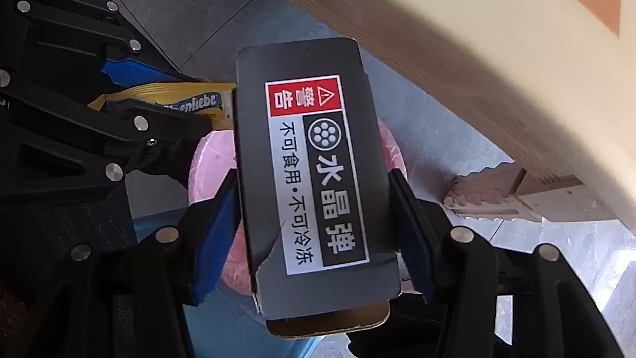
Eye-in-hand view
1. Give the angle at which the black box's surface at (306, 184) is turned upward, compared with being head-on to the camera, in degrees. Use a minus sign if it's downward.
4
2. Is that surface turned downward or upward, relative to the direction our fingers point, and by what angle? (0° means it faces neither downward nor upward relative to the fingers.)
Upward by 35°.
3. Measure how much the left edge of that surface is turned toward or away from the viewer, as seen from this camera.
Toward the viewer by 2°.
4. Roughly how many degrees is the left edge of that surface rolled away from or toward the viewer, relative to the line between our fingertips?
Toward the viewer by 3°.
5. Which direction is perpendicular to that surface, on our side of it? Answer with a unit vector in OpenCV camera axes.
x=0.06, y=-0.09, z=-0.99
